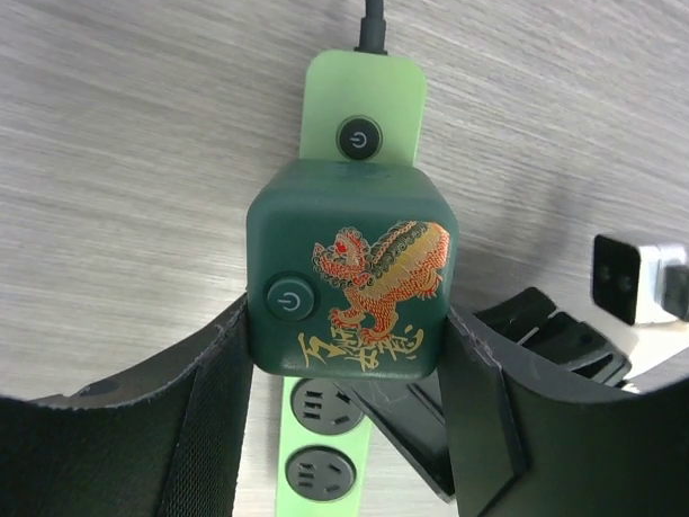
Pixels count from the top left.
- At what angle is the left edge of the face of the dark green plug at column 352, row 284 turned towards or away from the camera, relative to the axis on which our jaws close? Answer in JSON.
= {"direction": "none", "degrees": 0}
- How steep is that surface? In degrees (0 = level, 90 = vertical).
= 16°
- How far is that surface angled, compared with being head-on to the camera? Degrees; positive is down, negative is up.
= 19
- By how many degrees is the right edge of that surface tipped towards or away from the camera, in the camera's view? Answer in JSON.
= {"direction": "none", "degrees": 0}
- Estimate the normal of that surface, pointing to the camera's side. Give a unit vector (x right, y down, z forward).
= [-0.03, 0.26, -0.96]
